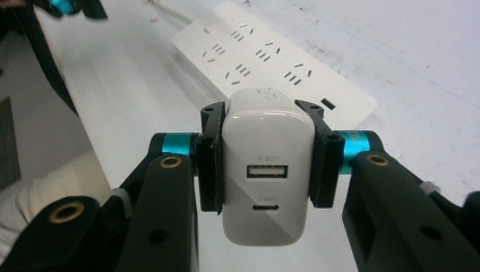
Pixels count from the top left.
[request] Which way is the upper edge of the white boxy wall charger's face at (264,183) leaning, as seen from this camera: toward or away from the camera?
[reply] Toward.
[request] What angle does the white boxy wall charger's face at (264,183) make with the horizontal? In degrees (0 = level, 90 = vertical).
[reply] 45°.
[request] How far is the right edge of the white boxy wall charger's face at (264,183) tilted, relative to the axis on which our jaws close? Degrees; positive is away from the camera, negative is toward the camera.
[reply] -1
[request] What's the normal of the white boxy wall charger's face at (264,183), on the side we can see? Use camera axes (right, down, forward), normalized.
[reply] x=-0.02, y=0.29, z=-0.96
